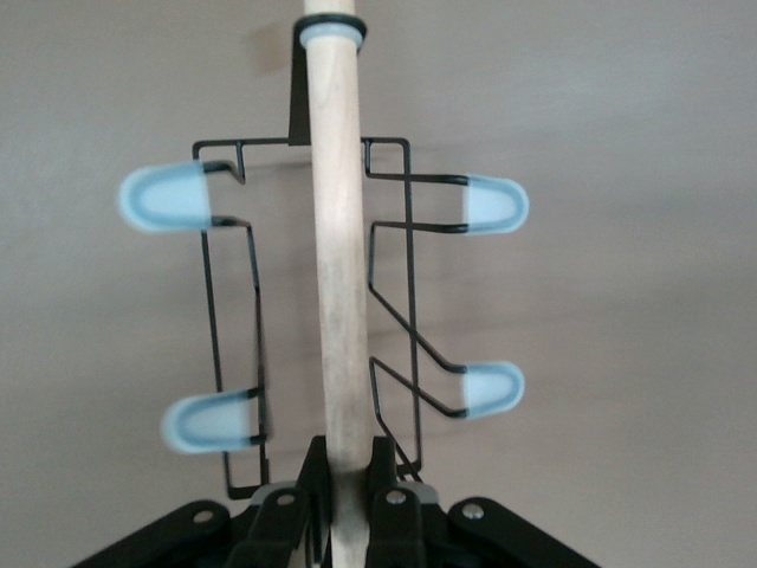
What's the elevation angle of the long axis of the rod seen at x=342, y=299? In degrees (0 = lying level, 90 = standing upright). 5°.
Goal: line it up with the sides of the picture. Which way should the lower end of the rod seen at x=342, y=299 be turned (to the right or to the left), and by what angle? Turn it 2° left.
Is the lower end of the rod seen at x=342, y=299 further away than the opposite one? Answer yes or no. Yes.
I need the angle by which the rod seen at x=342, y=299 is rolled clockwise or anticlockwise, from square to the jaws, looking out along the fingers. 1° anticlockwise.
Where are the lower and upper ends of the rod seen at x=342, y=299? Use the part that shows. x=354, y=567 and x=331, y=36
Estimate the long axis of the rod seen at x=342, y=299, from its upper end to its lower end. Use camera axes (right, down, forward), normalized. x=0.03, y=0.99, z=0.11
